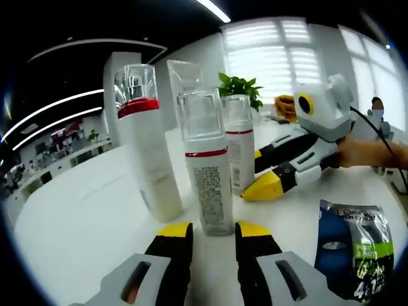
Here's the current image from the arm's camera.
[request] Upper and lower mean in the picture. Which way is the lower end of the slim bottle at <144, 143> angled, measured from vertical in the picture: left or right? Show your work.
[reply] Ends: lower <170, 220>; upper <132, 64>
Result: Right
